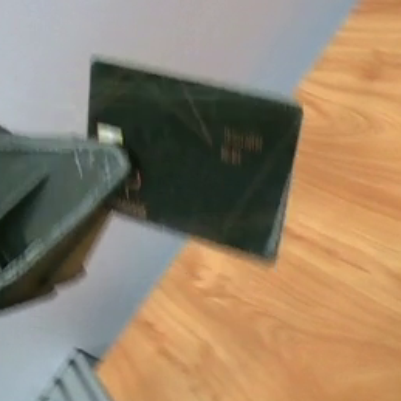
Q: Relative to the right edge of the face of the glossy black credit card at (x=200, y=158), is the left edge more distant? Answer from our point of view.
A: yes
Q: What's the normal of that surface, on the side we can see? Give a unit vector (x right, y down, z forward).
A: [-0.52, 0.09, -0.85]
